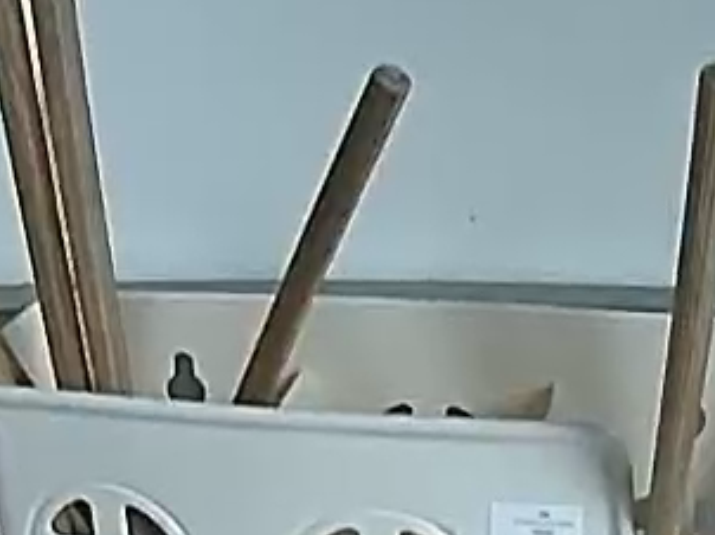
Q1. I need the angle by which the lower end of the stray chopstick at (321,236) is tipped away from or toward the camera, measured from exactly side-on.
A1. away by 35°

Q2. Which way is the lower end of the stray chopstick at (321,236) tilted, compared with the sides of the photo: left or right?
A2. left

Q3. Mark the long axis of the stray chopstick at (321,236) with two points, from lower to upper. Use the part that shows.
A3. (250,408) and (394,66)

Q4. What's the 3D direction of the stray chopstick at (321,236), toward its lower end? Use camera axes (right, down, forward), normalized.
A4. (-0.33, 0.75, 0.58)

